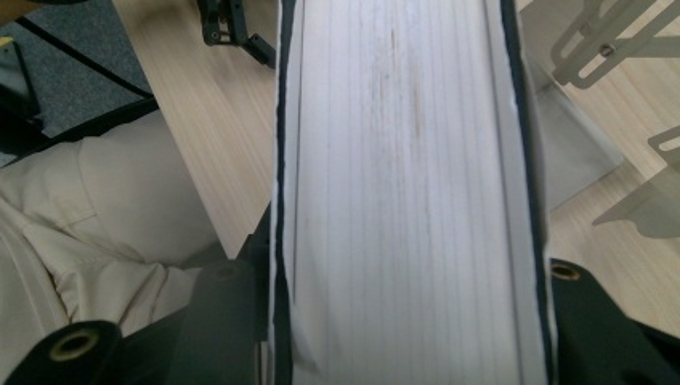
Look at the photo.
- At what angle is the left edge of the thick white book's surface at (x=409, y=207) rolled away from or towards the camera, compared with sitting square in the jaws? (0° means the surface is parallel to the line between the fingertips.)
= 6 deg away from the camera.
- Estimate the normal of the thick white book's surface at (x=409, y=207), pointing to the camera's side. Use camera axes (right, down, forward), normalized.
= x=-0.09, y=-0.14, z=-0.99
